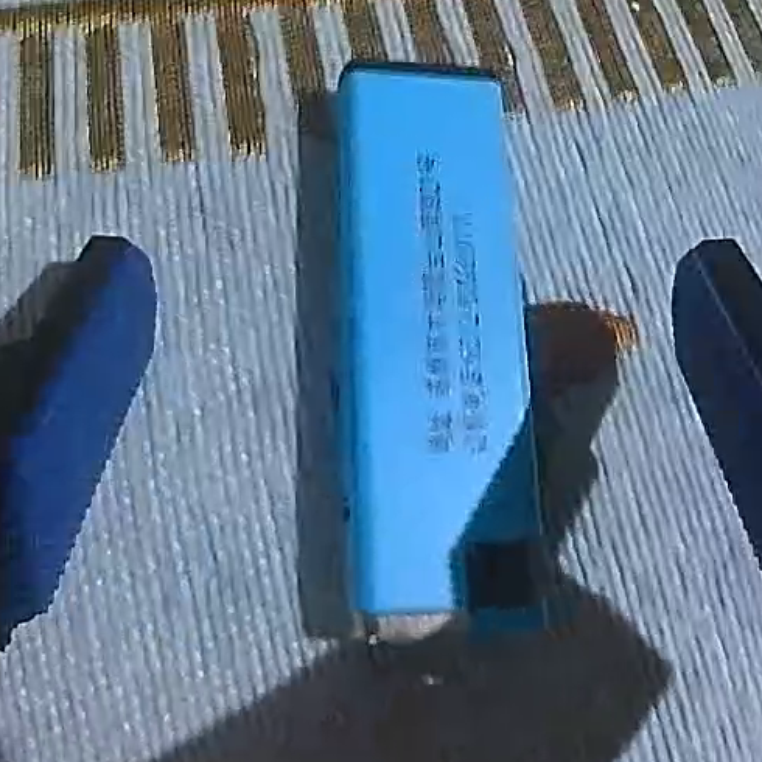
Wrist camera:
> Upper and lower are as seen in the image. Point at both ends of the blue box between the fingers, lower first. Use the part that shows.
column 460, row 635 and column 414, row 58
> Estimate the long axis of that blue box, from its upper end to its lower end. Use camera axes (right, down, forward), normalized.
[0.06, 0.99, -0.14]
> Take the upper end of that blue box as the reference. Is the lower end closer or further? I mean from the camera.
closer
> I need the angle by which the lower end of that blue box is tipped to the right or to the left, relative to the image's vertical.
5° to the right
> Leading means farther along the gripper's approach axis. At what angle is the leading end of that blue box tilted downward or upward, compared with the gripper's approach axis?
44° upward
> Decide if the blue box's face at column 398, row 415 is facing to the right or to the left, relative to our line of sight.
to the right
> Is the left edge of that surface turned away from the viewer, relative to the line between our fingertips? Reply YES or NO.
NO
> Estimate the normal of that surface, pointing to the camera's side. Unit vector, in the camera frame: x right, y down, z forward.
[0.24, -0.15, -0.96]
